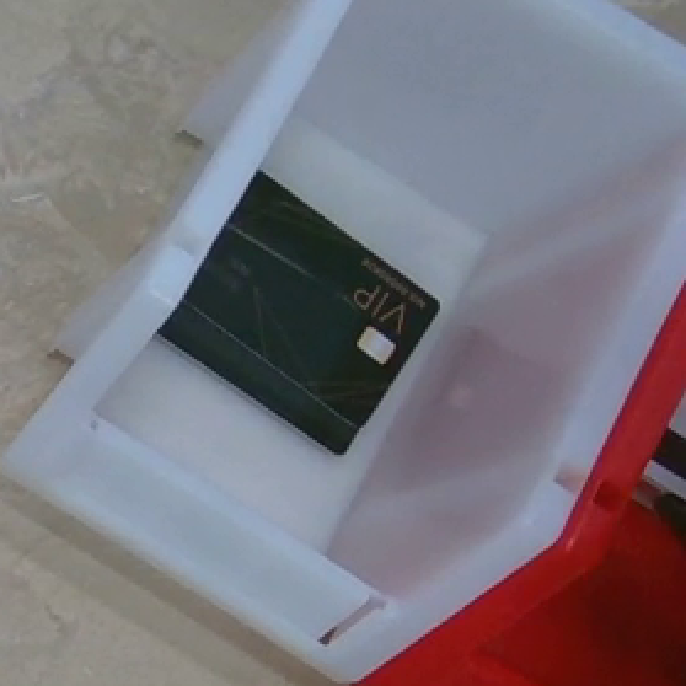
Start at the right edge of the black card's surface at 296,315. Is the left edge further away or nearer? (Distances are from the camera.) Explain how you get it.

Normal (right, down, forward): (0.57, -0.26, -0.78)
Result: Nearer.

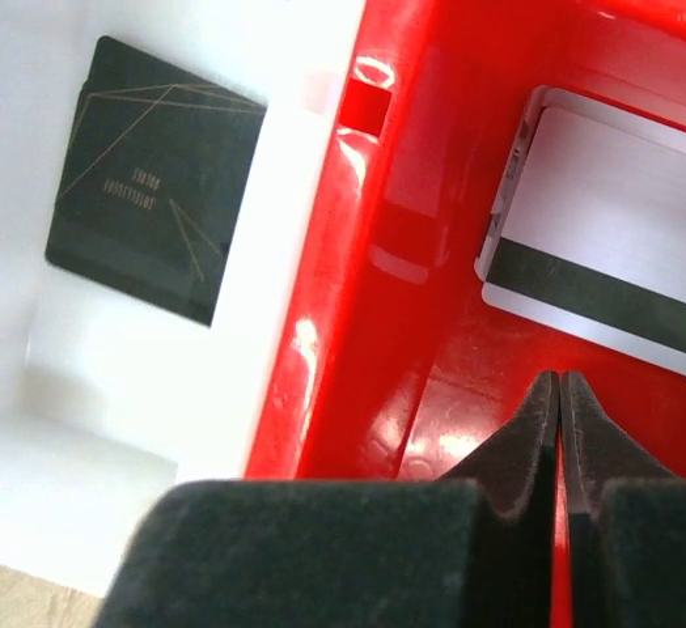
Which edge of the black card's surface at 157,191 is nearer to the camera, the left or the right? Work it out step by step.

Normal (right, down, forward): (-0.46, 0.18, -0.87)
Result: The right edge.

